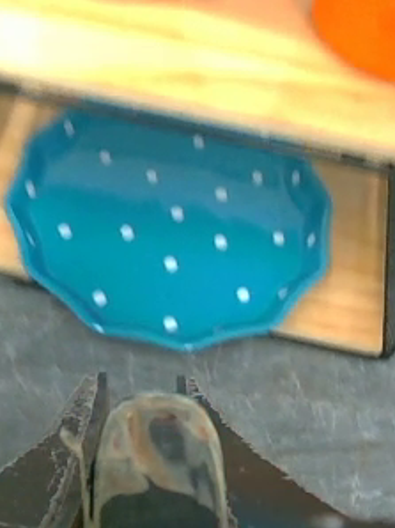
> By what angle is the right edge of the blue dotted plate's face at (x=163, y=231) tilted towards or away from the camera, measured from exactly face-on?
away by 8 degrees
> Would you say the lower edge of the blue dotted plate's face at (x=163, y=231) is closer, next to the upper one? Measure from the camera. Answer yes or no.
yes
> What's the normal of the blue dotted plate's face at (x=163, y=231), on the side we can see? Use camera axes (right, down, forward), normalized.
[0.15, -0.54, -0.83]
